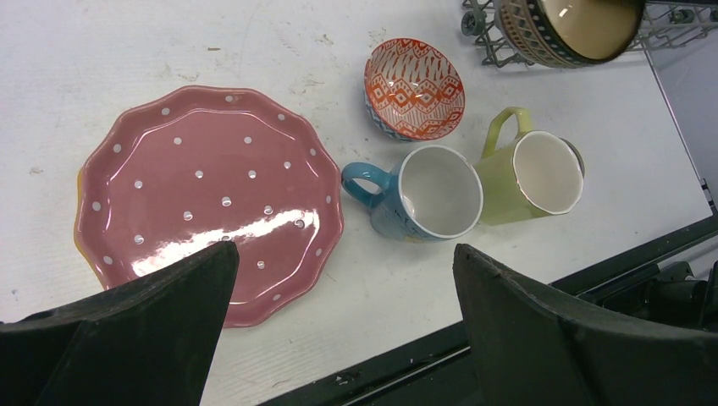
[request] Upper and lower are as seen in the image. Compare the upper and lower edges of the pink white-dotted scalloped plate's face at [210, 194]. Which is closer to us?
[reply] The lower edge.
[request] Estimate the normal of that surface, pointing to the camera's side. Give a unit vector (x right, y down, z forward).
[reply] [0.27, -0.22, -0.94]
